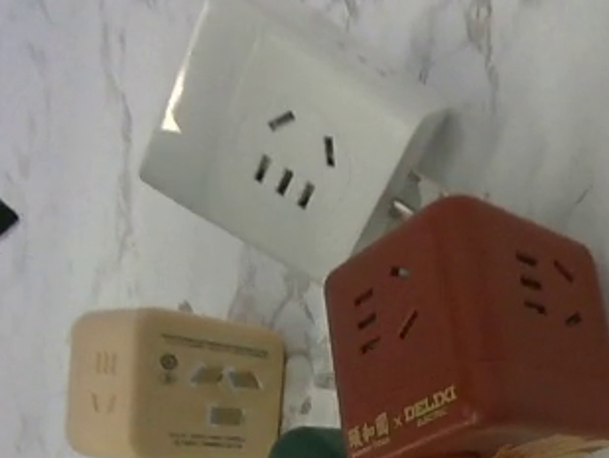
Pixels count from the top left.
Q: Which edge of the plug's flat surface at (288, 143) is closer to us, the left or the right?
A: Right
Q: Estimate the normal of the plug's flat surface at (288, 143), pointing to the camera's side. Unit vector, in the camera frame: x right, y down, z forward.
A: [-0.30, 0.19, -0.93]
